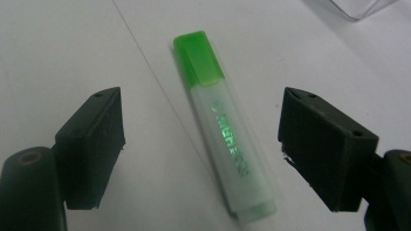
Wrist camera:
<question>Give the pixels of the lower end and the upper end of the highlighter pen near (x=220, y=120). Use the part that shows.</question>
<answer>(x=258, y=219) and (x=185, y=33)</answer>
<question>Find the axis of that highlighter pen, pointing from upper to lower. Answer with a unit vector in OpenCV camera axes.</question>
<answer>x=0.33, y=0.91, z=-0.26</answer>
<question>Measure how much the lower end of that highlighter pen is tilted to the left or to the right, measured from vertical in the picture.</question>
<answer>21° to the right.</answer>
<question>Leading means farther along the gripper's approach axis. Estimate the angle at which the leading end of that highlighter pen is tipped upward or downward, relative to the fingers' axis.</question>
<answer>48° upward.</answer>
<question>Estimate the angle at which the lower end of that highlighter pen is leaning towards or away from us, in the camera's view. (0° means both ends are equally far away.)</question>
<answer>15° towards us.</answer>
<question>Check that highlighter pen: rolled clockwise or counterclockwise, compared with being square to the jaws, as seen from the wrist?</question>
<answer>Counterclockwise.</answer>
